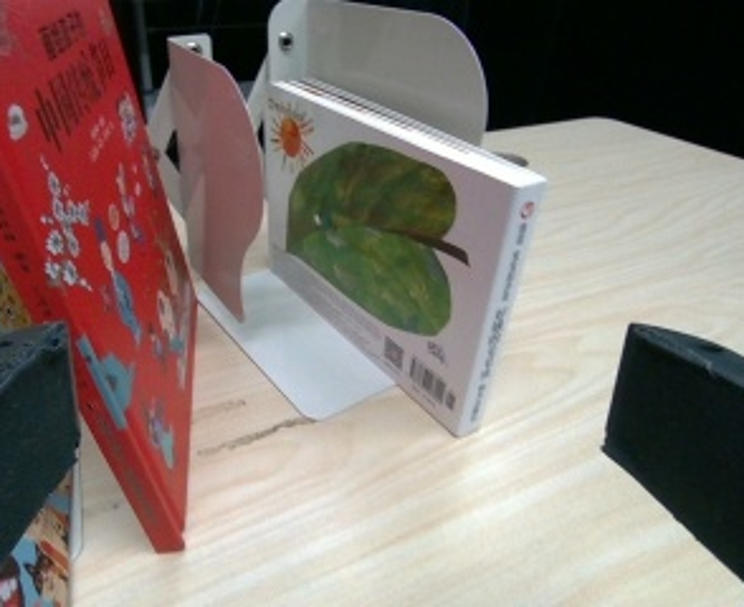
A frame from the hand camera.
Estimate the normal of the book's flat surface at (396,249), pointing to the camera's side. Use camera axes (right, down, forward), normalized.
x=-0.78, y=0.31, z=-0.54
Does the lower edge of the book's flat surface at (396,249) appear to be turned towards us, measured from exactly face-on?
no
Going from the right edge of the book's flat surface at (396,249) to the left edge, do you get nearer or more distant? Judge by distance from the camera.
more distant
